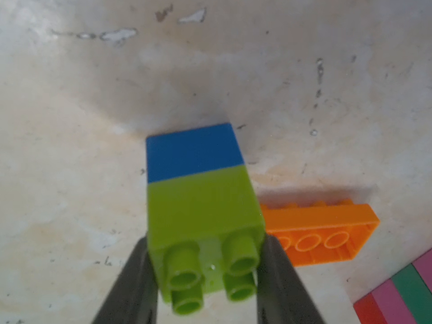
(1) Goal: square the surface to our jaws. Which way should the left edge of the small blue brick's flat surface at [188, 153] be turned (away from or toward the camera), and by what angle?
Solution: 0 degrees.
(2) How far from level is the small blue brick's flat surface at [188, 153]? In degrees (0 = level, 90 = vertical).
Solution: 74 degrees.
